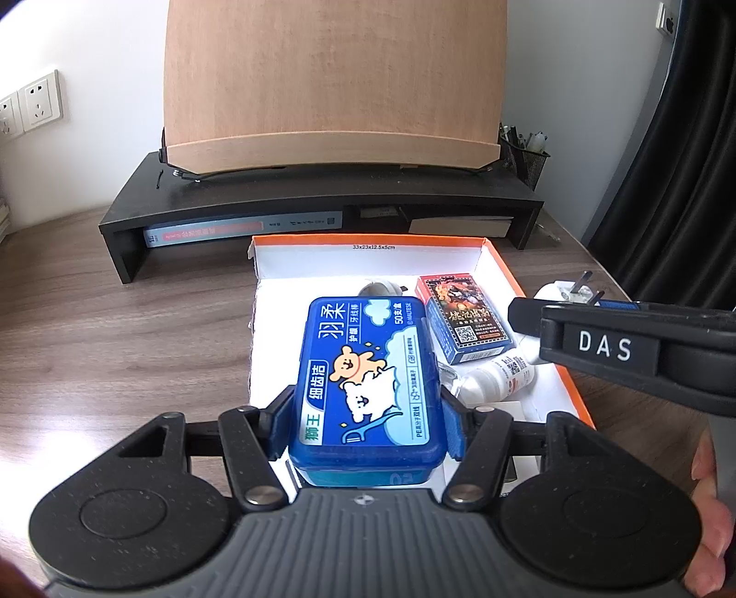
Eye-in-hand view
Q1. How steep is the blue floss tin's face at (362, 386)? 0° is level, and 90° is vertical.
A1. 6 deg.

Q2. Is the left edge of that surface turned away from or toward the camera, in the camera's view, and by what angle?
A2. 0 deg.

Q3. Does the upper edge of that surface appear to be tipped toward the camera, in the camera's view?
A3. No.

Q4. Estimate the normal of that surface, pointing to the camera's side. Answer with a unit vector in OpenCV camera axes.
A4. (0.01, -0.73, -0.68)

